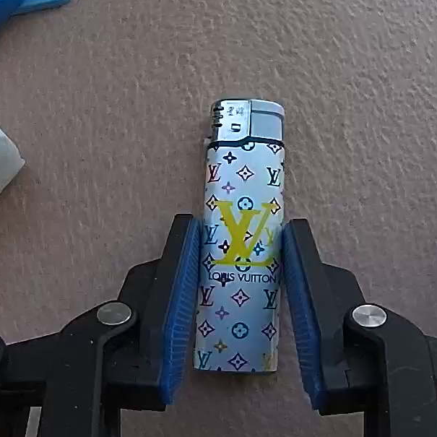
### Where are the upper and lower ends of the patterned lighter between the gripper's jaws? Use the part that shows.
249,99 and 234,372

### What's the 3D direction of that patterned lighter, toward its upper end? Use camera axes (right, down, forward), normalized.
(0.07, -0.98, 0.20)

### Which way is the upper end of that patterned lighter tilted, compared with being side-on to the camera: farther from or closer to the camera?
Farther.

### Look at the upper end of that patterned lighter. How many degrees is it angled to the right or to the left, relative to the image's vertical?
3° right.

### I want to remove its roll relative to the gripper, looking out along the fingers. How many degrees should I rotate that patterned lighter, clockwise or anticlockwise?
Turn it 4° anticlockwise.

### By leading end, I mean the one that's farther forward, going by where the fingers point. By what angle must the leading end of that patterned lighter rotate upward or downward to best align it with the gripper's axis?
Turn it 50° down.

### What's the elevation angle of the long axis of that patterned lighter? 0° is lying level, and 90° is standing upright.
1°.

